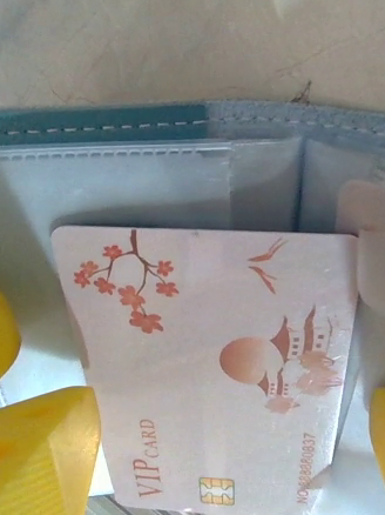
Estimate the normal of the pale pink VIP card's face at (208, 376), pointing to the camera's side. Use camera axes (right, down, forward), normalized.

[-0.19, 0.50, -0.84]

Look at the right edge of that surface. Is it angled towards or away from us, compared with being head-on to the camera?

Towards.

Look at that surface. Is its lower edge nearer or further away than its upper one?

Further away.

